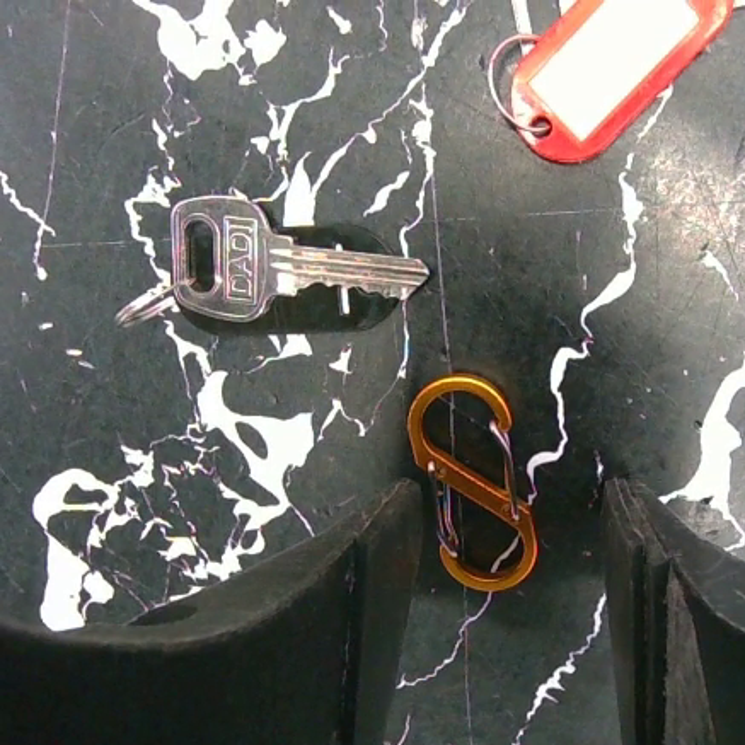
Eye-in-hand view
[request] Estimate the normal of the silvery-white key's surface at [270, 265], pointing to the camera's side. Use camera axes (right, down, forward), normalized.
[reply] x=-0.27, y=0.19, z=-0.94
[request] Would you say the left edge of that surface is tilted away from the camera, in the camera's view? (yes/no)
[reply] Yes.
